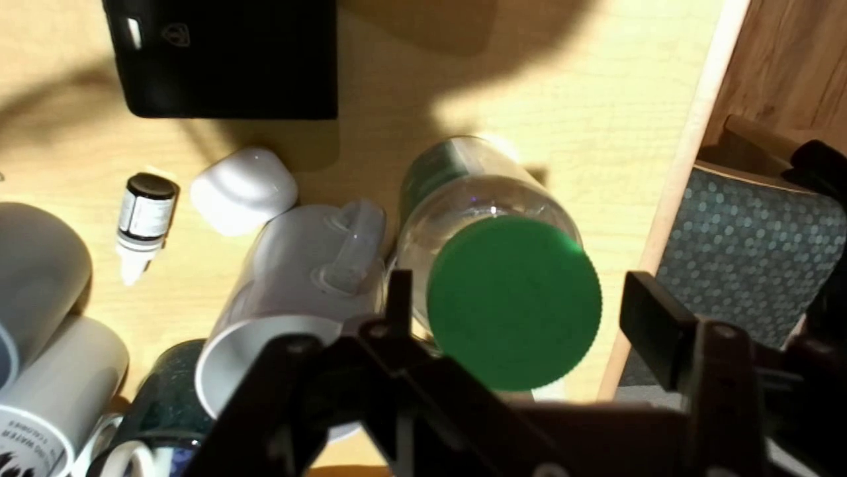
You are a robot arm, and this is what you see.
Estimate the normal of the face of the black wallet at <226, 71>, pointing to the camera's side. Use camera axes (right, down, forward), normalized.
x=0.14, y=0.43, z=-0.89
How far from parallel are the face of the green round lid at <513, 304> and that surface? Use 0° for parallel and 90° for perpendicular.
16°
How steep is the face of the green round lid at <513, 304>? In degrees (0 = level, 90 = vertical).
19°
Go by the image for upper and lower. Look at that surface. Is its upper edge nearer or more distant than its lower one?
Nearer
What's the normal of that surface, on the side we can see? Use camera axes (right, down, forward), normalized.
x=0.04, y=0.18, z=-0.98
